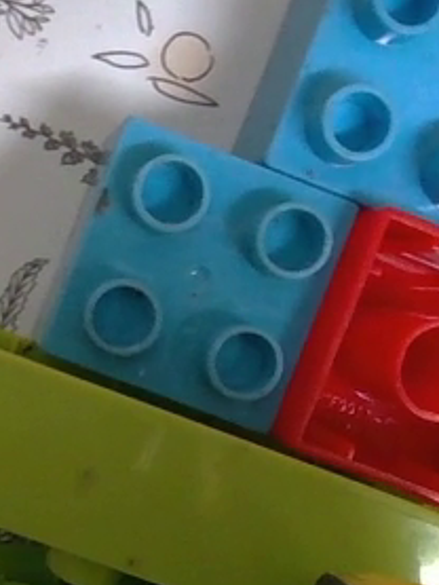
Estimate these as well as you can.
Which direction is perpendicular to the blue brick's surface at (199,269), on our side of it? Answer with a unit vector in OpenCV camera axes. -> [0.26, -0.01, -0.96]
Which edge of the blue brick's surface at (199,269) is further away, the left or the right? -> right
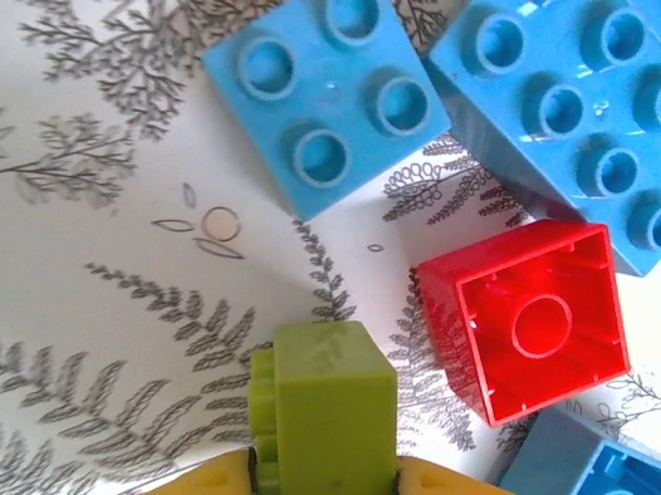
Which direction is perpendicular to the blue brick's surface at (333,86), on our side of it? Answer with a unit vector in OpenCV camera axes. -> [0.17, 0.10, -0.98]
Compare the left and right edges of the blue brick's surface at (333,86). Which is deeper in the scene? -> right
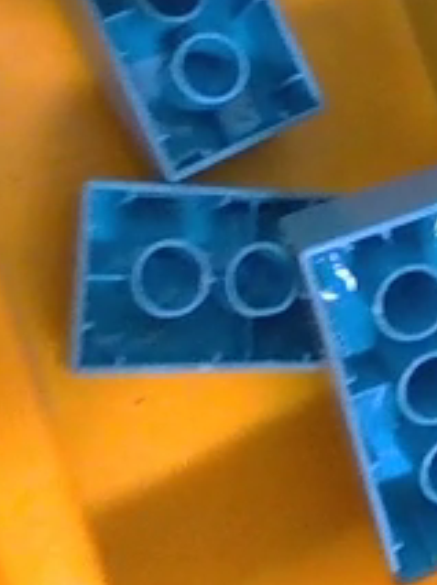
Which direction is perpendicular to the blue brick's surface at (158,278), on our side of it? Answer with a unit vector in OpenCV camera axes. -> [0.23, -0.05, -0.97]
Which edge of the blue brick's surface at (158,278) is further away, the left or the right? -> right
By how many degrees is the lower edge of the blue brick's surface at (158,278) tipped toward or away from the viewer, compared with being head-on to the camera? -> 4° toward
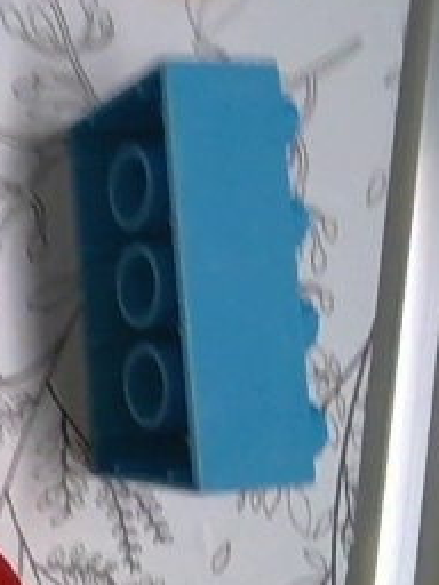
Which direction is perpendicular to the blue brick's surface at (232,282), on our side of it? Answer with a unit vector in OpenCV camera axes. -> [0.58, -0.12, -0.81]
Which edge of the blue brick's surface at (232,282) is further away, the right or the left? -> right
